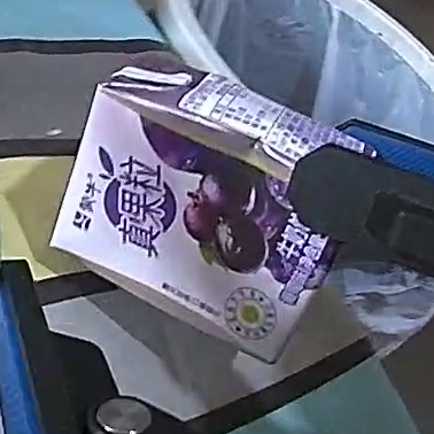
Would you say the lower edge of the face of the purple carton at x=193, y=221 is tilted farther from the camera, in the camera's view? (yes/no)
yes
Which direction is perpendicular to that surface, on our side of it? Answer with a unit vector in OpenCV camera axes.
[-0.21, 0.39, -0.90]
